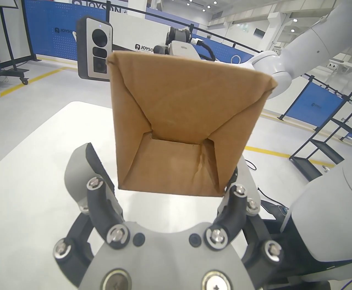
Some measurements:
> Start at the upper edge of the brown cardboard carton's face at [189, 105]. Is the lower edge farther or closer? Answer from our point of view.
farther
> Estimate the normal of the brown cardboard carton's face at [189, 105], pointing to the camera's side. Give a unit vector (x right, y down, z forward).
x=-0.02, y=0.66, z=-0.75
